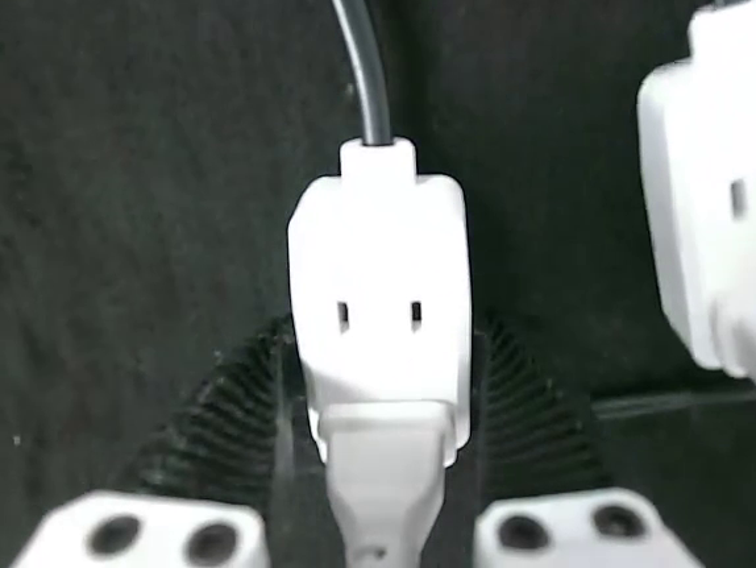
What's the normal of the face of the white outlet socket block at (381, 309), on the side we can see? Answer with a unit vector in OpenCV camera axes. (-0.09, 0.36, -0.93)
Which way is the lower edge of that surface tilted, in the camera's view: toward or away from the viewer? away from the viewer
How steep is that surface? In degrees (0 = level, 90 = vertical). 9°
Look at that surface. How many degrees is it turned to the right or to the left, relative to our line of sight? to the left by 5°
